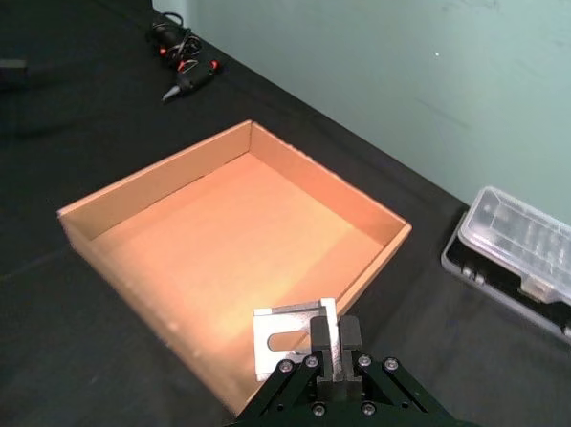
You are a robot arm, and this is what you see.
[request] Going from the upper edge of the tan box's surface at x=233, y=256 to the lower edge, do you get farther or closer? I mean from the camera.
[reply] closer
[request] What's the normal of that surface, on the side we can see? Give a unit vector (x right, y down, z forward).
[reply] (0.16, -0.67, -0.72)
